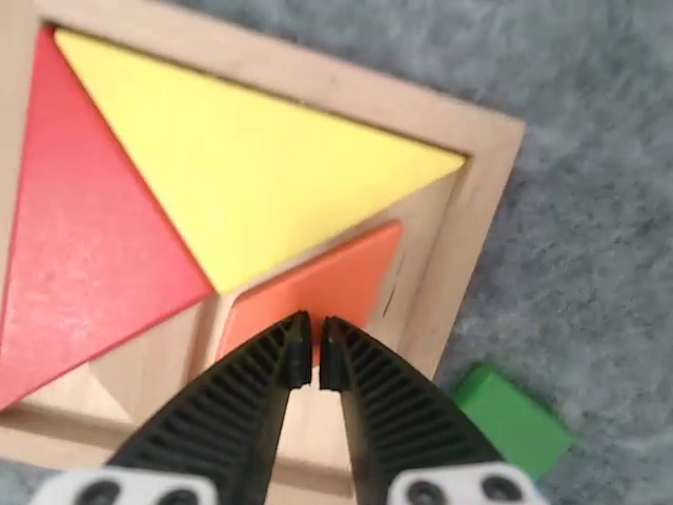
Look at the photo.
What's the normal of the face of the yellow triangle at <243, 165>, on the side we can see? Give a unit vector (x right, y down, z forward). x=0.04, y=0.25, z=-0.97
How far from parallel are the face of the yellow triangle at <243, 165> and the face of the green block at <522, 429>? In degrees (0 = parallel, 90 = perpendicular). 3°
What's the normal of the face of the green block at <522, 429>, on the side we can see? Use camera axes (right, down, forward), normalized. x=0.00, y=0.23, z=-0.97
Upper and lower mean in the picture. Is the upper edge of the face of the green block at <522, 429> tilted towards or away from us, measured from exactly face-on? towards
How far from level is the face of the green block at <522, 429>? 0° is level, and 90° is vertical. 3°
